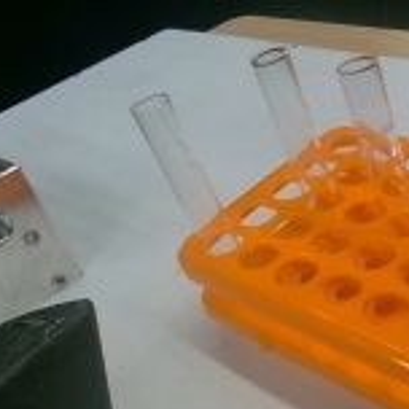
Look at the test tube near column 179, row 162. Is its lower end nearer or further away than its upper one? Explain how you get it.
Ends: lower column 210, row 222; upper column 145, row 98
Axis, upper to lower (right, down, forward): x=0.38, y=0.78, z=0.50
Result: Further away.
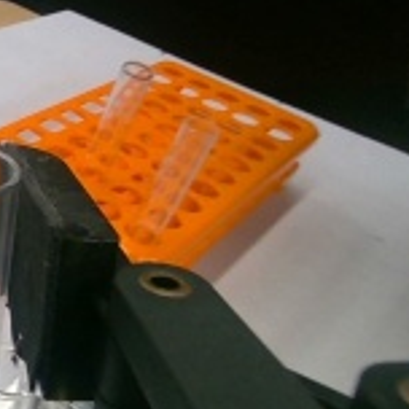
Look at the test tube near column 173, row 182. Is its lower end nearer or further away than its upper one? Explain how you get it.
Ends: lower column 141, row 242; upper column 206, row 119
Axis, upper to lower (right, down, forward): x=-0.37, y=0.68, z=0.63
Result: Further away.
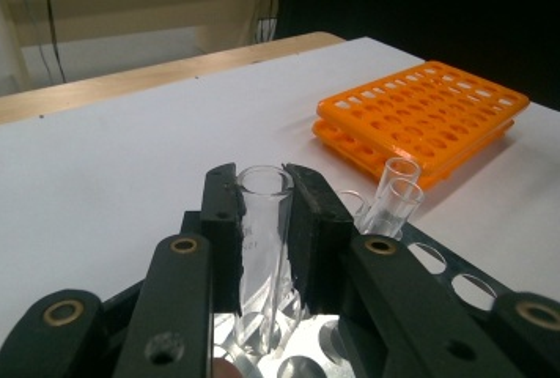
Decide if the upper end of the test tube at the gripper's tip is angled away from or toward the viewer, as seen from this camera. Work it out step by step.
Ends: upper column 271, row 166; lower column 255, row 354
Axis, lower to upper (right, down, forward): x=0.09, y=-0.95, z=-0.29
Result: Toward.
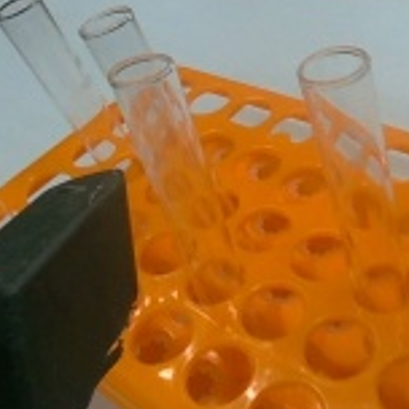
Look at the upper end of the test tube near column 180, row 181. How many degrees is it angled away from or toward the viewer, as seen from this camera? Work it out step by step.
Ends: upper column 136, row 56; lower column 223, row 300
Axis, lower to upper (right, down, forward): x=-0.22, y=-0.68, z=-0.70
Result: Toward by 44 degrees.
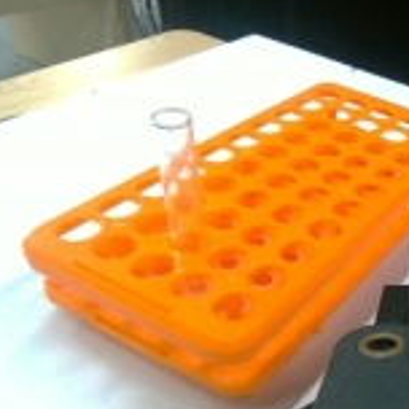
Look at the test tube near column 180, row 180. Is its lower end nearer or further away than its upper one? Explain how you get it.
Ends: lower column 187, row 249; upper column 172, row 108
Axis, upper to lower (right, down, forward): x=0.03, y=0.67, z=0.74
Result: Further away.
